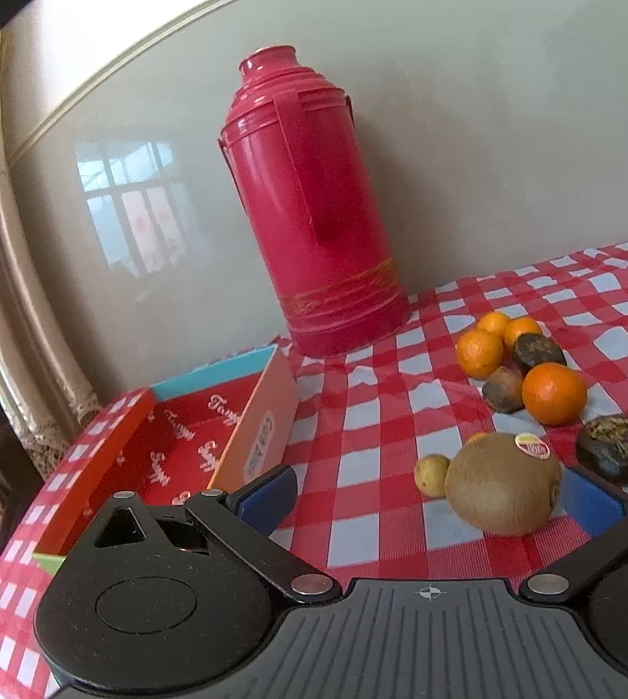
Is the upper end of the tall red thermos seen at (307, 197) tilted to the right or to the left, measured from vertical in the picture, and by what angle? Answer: 18° left
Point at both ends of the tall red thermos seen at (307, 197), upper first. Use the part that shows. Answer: (262, 48) and (360, 348)
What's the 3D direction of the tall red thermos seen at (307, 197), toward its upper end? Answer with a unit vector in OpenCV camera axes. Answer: [-0.37, -0.85, -0.38]
